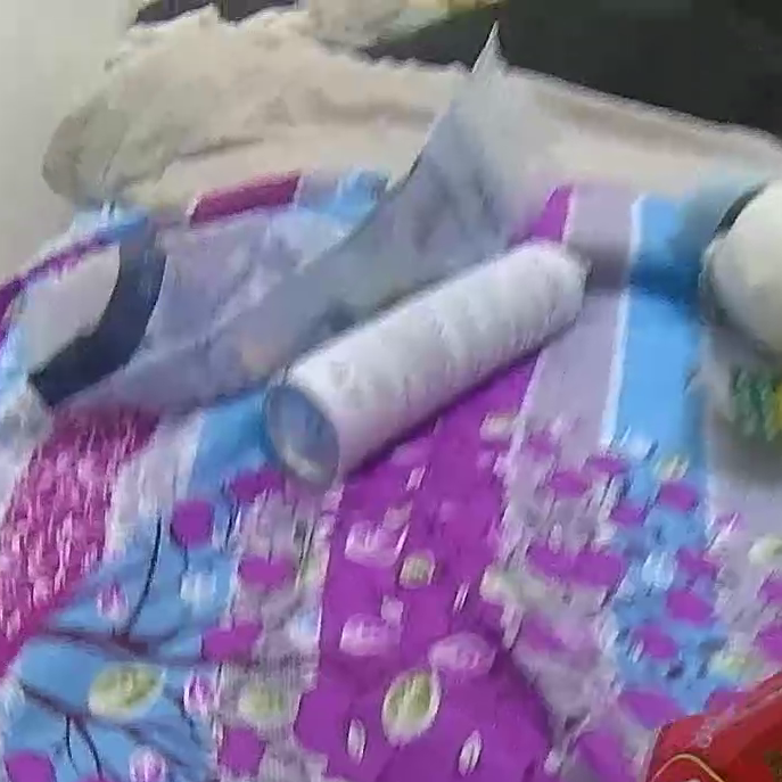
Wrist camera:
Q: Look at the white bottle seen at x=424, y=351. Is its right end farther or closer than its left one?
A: farther
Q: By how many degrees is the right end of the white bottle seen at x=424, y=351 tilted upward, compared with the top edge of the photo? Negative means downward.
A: 32
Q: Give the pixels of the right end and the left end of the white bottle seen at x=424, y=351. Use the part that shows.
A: x=581, y=260 and x=275, y=455
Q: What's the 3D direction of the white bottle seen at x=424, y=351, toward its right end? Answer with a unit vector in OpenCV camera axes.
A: (0.67, -0.44, 0.60)
